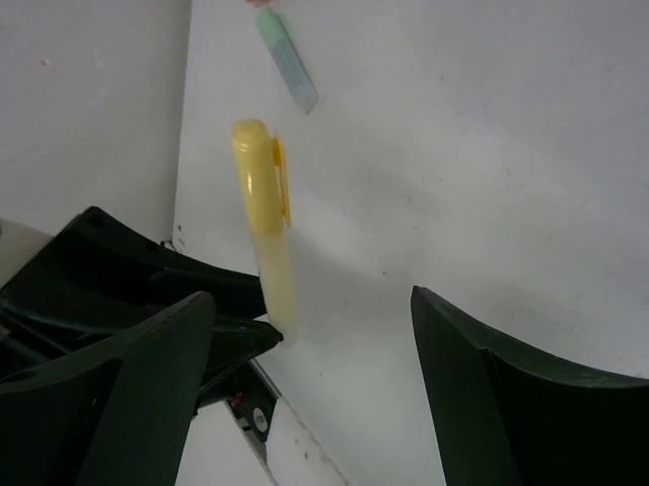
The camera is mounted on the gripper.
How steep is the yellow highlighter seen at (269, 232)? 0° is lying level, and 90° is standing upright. 20°
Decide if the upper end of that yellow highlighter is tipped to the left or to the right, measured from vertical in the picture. to the left
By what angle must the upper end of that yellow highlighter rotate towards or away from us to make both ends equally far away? turn it away from us by 39°
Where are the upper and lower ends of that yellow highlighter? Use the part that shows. (252, 119) and (286, 343)
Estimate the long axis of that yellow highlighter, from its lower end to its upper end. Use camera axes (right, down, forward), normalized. [-0.04, -0.79, -0.61]
